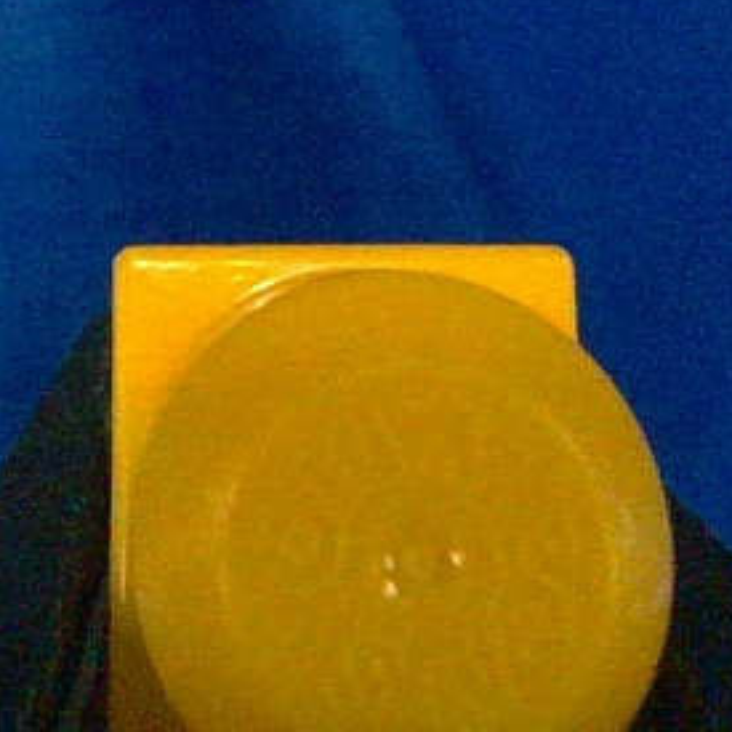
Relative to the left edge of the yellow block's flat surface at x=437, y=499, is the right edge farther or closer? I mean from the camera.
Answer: farther
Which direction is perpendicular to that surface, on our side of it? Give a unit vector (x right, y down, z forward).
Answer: x=0.09, y=-0.20, z=-0.98
